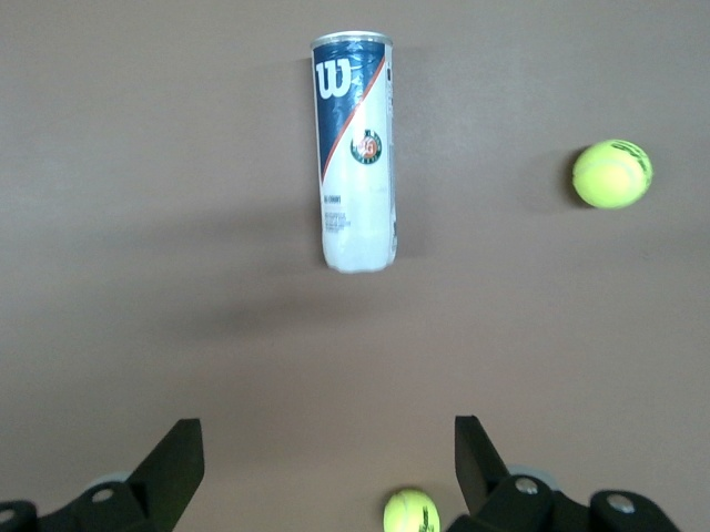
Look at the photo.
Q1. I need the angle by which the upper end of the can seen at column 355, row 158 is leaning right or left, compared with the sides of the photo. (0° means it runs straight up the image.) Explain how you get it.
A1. Ends: upper column 350, row 31; lower column 360, row 271
Result: left by 2°

